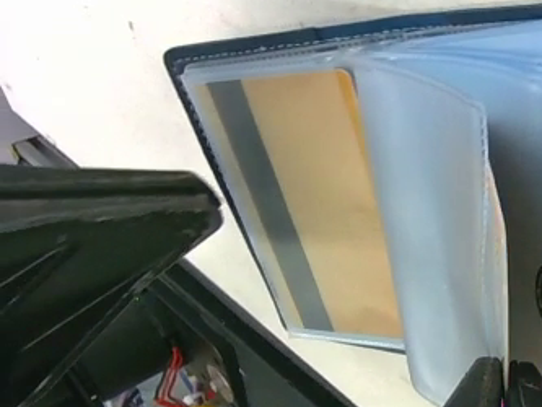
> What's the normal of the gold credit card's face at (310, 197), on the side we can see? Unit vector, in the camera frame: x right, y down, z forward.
(-0.66, 0.46, -0.59)
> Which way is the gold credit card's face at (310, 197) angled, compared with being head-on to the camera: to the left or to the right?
To the left.
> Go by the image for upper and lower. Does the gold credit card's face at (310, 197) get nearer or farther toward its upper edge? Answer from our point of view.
Nearer.
